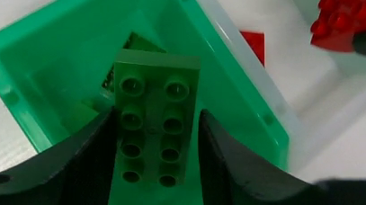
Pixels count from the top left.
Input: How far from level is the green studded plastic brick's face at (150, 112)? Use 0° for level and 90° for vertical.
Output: 43°
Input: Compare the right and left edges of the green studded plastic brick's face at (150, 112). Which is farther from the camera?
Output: The left edge
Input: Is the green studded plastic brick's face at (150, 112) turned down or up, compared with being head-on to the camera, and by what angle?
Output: 37° down
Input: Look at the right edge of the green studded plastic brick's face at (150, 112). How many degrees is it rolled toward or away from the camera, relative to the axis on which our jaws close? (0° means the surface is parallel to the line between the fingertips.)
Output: 6° toward the camera
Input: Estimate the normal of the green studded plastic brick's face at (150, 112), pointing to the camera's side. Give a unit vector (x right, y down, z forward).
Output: x=-0.08, y=0.57, z=-0.82
